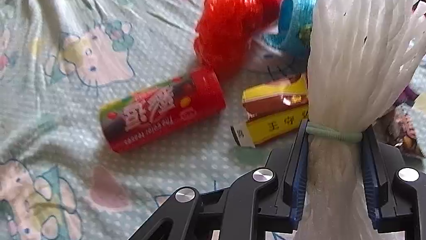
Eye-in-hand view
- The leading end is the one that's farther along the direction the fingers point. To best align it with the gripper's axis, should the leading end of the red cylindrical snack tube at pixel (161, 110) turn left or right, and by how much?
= turn it 52 degrees left
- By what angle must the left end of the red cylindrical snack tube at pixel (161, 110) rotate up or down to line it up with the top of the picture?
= turn it 22 degrees up
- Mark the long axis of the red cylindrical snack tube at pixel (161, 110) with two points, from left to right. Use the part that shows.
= (103, 135) and (220, 86)
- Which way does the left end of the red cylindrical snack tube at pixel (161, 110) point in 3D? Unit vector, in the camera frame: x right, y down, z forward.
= [-0.92, 0.39, -0.08]
